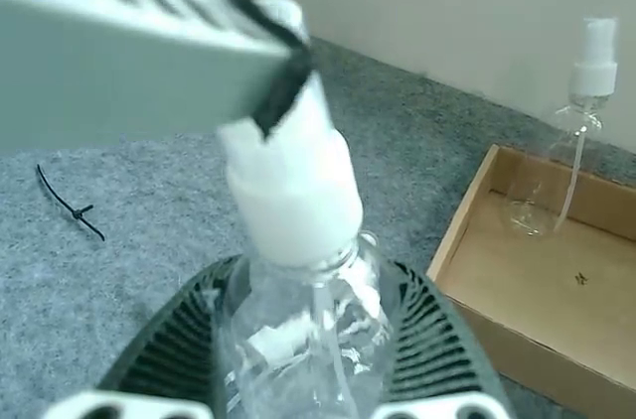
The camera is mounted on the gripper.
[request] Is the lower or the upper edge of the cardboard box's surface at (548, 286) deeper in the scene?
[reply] Upper
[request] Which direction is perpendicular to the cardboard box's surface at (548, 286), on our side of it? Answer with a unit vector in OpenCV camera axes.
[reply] (0.03, -0.72, -0.70)
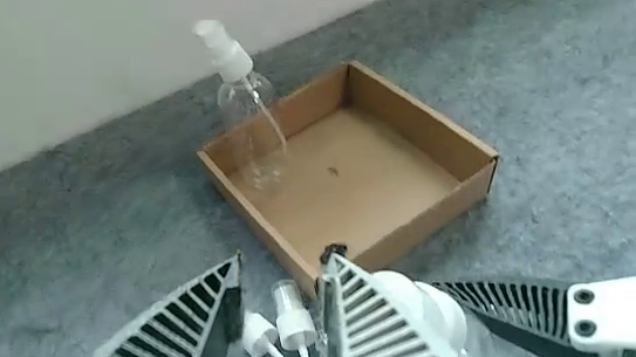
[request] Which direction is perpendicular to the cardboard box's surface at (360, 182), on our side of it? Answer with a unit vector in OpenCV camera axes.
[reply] (-0.12, -0.64, -0.76)
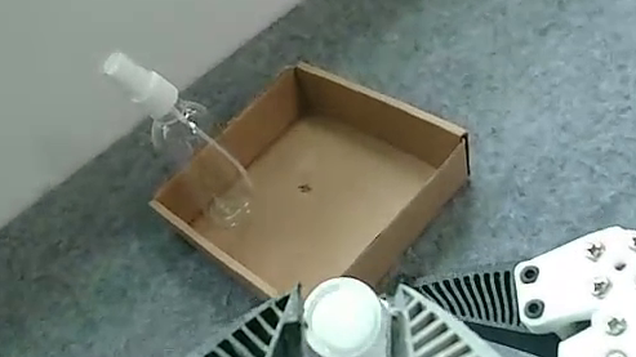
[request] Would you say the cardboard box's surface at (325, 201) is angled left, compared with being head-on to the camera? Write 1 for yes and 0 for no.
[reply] 1
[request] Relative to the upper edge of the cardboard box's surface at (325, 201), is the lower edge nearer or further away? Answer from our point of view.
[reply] Nearer
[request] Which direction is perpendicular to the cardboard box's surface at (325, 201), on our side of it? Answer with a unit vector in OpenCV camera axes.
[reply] (-0.27, -0.61, -0.75)
